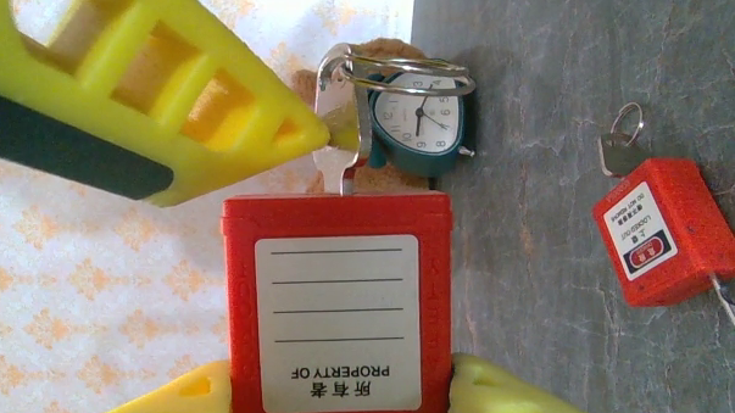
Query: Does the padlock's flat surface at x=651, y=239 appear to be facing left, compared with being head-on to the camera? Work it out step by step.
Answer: Normal (right, down, forward): [-0.98, 0.00, -0.20]
Result: Yes
